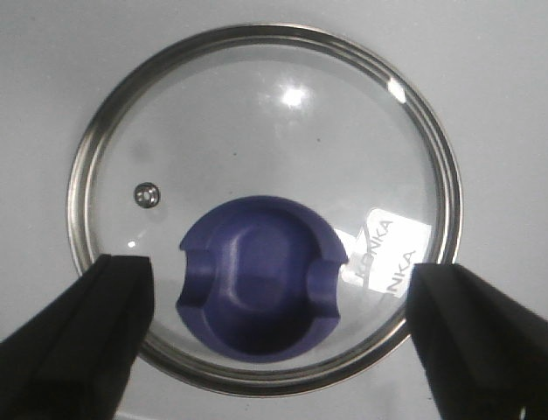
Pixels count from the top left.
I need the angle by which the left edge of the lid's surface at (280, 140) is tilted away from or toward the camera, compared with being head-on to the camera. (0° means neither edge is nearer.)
toward by 1°

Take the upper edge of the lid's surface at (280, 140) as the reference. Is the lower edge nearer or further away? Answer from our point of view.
further away

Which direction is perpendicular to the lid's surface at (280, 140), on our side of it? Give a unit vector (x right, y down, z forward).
x=0.01, y=0.30, z=-0.95

